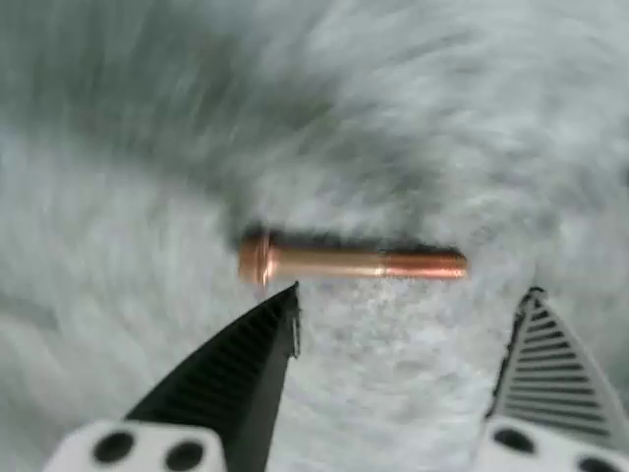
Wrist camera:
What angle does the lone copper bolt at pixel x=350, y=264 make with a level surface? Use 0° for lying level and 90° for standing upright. 1°.
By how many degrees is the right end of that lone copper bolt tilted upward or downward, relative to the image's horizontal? Down by 2°.
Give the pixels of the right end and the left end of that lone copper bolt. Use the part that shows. x=466, y=269 and x=239, y=259
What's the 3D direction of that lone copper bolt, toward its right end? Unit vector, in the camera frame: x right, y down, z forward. x=1.00, y=0.04, z=-0.04
